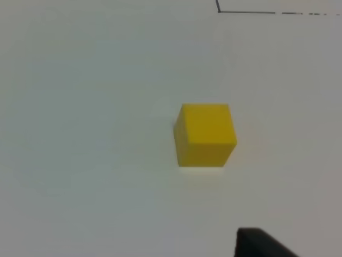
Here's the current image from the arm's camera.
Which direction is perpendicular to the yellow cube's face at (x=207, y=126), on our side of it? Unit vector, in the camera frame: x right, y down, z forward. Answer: x=0.15, y=-0.57, z=-0.81
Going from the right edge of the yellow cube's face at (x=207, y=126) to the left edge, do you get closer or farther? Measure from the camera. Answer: closer
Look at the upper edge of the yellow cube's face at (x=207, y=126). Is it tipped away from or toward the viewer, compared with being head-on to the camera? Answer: away
